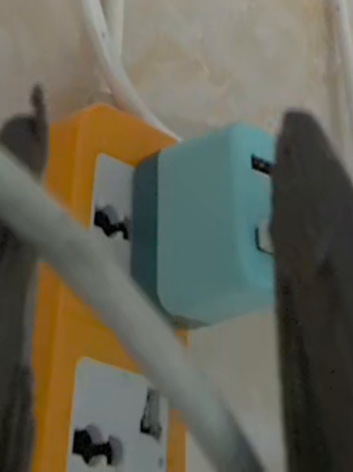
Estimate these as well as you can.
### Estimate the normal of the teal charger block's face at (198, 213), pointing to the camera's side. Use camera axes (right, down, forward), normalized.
(-0.70, -0.16, -0.70)

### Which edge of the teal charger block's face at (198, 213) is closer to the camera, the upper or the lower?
Lower

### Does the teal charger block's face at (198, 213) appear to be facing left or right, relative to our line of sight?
Left

